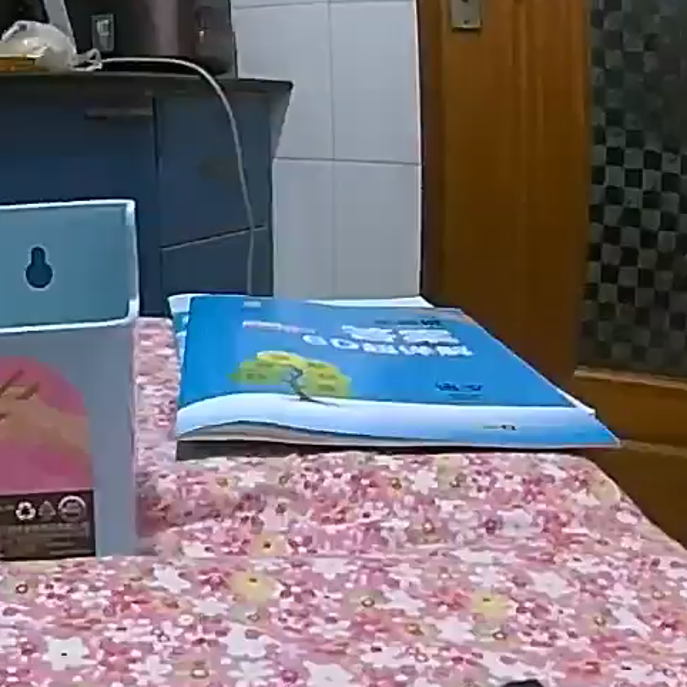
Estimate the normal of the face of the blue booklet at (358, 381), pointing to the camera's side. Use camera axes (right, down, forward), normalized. x=0.10, y=-0.97, z=-0.22
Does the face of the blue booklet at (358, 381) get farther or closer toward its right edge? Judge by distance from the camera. Farther
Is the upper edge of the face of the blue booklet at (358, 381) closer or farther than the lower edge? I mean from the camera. Farther
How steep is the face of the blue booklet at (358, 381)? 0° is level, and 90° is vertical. 4°
